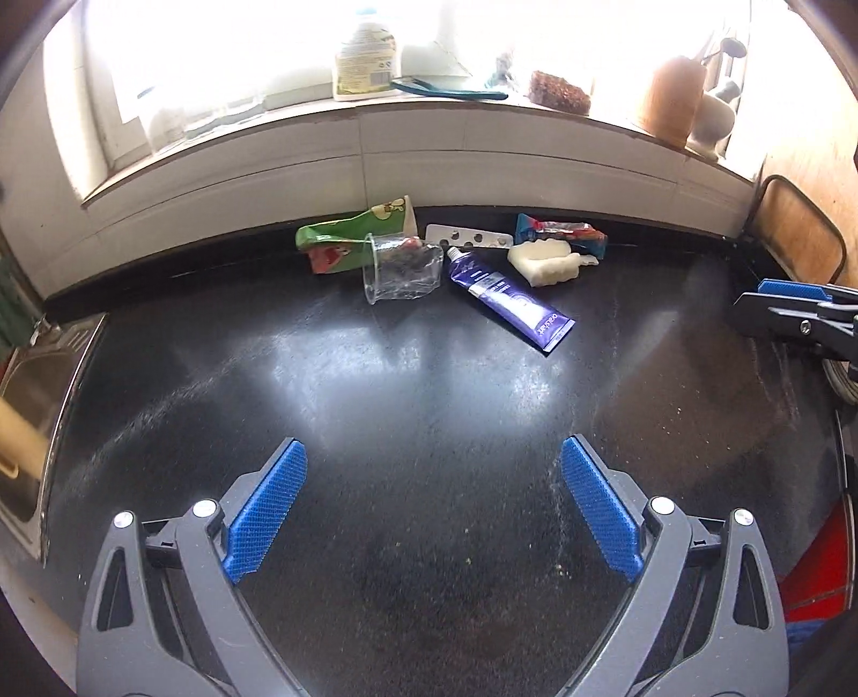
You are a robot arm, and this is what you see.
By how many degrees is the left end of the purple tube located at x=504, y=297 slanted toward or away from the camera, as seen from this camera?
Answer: away by 19 degrees
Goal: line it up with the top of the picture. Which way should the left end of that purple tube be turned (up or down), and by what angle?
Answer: turn it down by 37 degrees
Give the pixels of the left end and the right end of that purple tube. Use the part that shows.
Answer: x=445, y=255 and x=562, y=341
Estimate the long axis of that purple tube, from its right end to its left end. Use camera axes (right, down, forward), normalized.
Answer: [-0.69, -0.62, 0.38]
